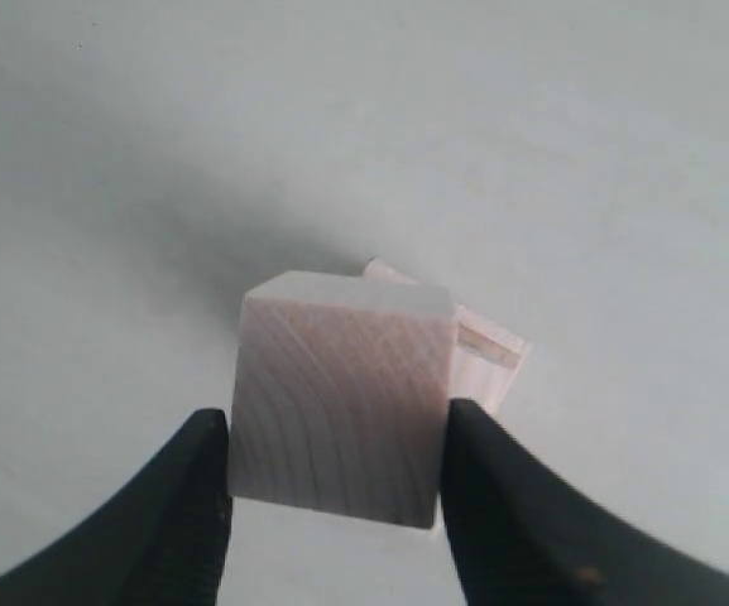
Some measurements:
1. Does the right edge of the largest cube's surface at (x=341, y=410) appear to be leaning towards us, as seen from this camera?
Yes
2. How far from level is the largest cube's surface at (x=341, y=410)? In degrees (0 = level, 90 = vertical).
7 deg
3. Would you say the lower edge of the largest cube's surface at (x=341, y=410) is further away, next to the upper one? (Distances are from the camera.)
Yes
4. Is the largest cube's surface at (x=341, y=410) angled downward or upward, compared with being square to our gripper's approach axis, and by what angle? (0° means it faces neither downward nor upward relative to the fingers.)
Up by 17 deg
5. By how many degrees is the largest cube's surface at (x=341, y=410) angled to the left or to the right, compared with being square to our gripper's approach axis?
Left by 11 deg
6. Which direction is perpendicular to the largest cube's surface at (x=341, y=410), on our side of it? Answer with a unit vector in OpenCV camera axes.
[-0.10, 0.09, -0.99]
